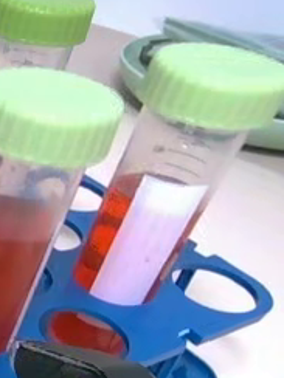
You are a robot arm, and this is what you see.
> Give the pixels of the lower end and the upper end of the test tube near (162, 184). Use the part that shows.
(106, 300) and (231, 46)
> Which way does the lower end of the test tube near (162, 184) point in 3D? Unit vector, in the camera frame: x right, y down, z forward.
x=-0.31, y=0.84, z=0.45
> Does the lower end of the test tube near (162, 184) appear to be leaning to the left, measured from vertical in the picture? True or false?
true
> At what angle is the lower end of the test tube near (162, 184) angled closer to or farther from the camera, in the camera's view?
27° farther
